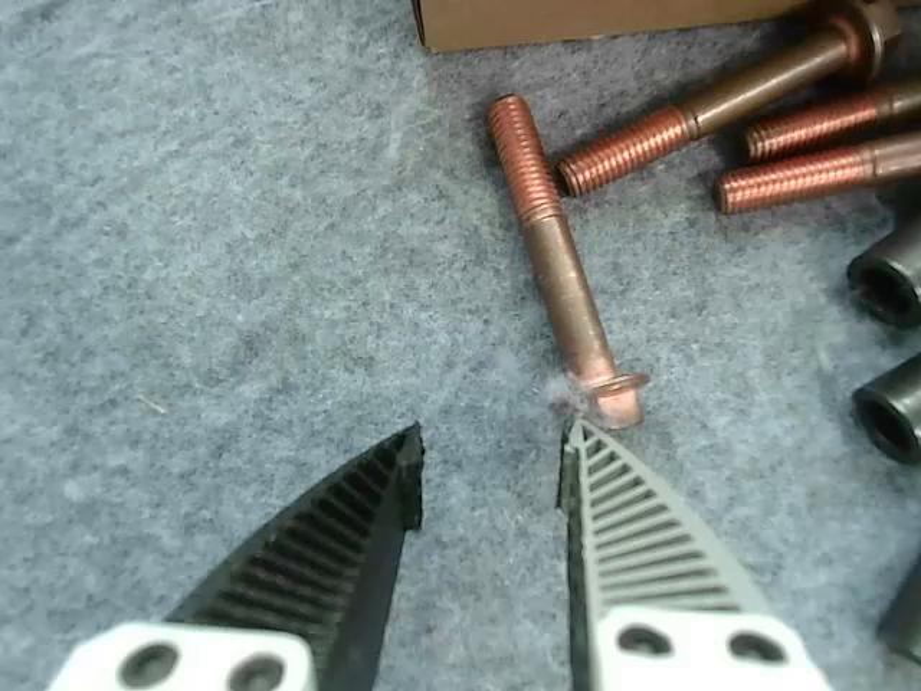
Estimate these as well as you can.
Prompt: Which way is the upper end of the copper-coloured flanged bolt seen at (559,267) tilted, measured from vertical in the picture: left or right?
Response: Left.

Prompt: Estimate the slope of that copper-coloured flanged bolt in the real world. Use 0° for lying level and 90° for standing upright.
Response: 5 degrees.

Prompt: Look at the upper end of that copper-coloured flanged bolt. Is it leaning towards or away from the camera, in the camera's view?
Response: Away.

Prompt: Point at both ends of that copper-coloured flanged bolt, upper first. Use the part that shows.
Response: (502,97) and (614,431)

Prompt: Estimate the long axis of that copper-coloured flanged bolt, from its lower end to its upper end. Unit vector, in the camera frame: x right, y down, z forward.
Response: x=-0.27, y=-0.94, z=0.21

